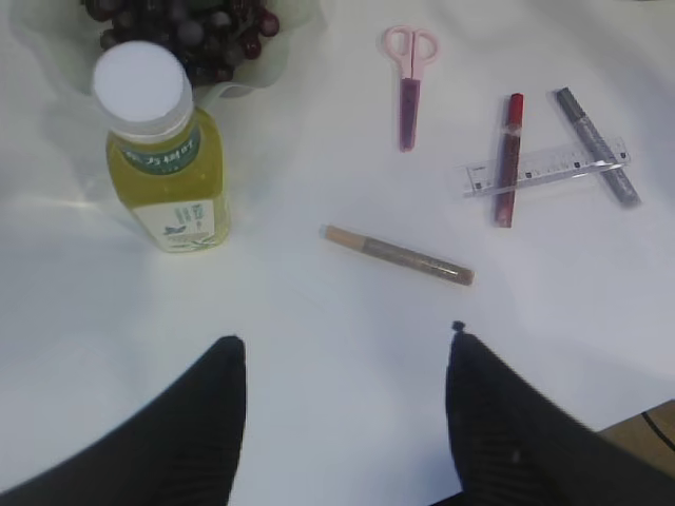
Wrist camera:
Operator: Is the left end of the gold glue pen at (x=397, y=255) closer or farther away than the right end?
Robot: Closer.
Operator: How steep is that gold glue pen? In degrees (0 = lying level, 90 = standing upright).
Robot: 1 degree.
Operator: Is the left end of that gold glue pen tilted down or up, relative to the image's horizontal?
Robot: Up.
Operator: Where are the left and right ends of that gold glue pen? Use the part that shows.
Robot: (x=324, y=231) and (x=473, y=279)
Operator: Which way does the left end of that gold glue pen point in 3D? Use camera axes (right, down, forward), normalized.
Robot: (-0.95, -0.30, -0.09)
